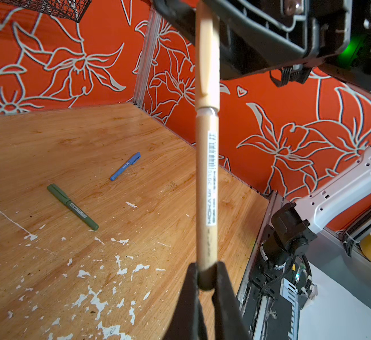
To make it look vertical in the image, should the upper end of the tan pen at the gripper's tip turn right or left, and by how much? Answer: 0 degrees
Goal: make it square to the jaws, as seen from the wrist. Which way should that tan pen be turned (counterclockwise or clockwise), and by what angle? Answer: 0 degrees
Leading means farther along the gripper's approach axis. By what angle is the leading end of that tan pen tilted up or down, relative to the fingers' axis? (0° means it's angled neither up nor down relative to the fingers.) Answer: Up by 61 degrees
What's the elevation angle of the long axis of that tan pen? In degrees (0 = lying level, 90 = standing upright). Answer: 49 degrees
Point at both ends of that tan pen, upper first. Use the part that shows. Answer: column 207, row 0 and column 207, row 290
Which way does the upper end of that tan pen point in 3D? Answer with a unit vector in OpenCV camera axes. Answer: [0.00, -1.00, 0.00]
